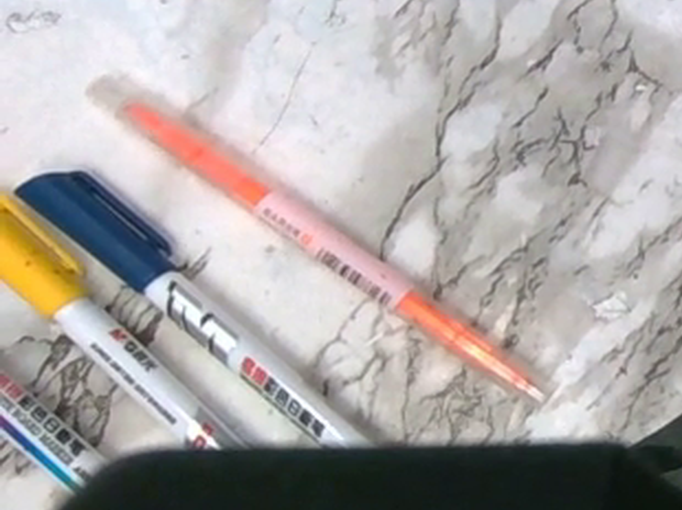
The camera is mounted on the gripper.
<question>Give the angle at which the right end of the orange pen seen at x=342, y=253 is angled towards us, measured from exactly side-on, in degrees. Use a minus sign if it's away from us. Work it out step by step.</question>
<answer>Ends: right x=544, y=396; left x=98, y=83
Axis, left to right (right, down, forward): [0.74, 0.62, -0.25]
Result: 15</answer>
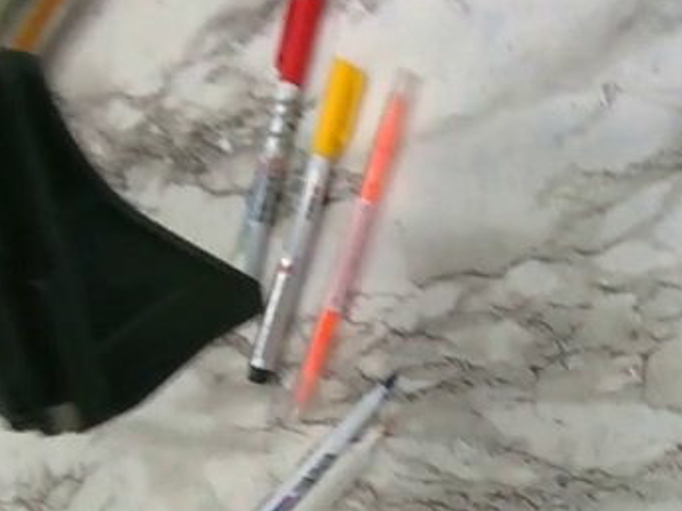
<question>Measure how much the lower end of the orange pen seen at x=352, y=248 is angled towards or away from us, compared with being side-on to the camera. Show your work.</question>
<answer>Ends: lower x=300, y=411; upper x=409, y=72
Axis, upper to lower (right, down, forward): [-0.31, 0.95, -0.01]
Result: towards by 1 degree</answer>
